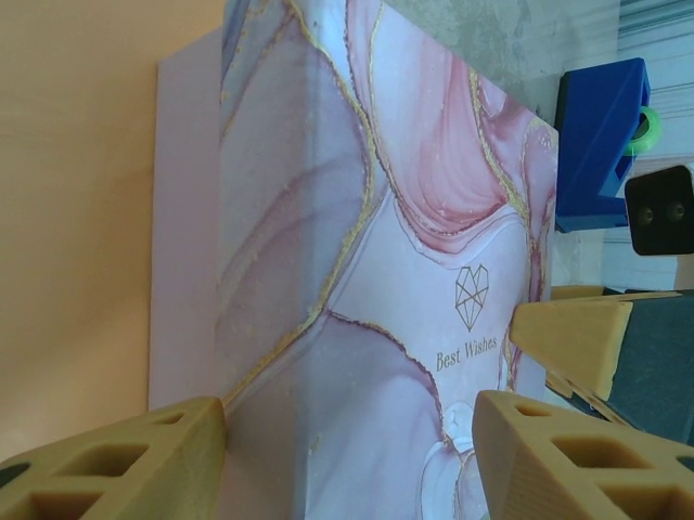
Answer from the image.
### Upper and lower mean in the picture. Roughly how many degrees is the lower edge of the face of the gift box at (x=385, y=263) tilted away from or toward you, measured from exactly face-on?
away from me by 7°

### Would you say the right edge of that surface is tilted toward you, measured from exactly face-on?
no

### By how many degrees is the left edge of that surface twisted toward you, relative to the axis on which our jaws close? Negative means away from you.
49

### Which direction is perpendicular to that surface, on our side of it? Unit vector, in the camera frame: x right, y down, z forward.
[0.75, 0.07, -0.65]

